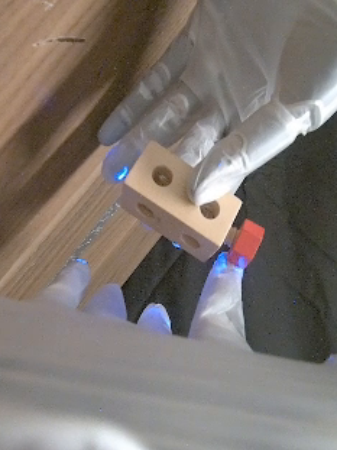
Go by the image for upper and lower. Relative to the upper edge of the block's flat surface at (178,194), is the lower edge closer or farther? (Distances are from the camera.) closer
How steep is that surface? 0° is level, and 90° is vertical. 85 deg
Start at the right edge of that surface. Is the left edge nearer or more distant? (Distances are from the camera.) nearer
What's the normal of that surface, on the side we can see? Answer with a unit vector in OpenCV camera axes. x=0.12, y=-0.37, z=-0.92
